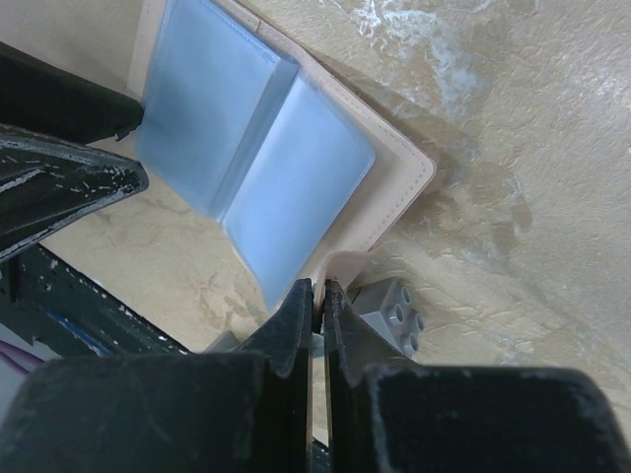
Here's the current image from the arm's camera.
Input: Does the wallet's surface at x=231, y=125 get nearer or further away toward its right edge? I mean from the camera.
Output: Nearer.
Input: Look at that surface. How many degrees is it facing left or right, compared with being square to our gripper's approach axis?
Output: 28° left.
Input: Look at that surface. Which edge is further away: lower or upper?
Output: Lower.
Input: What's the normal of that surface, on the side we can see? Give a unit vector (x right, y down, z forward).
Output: [-0.44, 0.33, -0.83]
